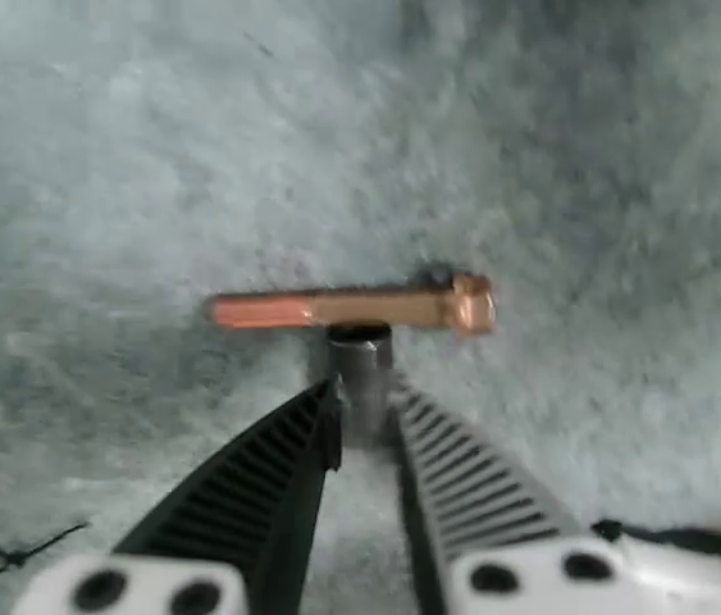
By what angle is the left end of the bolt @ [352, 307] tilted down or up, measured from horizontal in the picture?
2 degrees down
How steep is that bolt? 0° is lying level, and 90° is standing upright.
3 degrees
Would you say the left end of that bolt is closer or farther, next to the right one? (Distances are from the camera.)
Farther
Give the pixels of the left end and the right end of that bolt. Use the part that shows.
[205, 312] and [494, 302]
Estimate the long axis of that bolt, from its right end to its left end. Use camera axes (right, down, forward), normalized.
(-0.99, 0.04, 0.14)
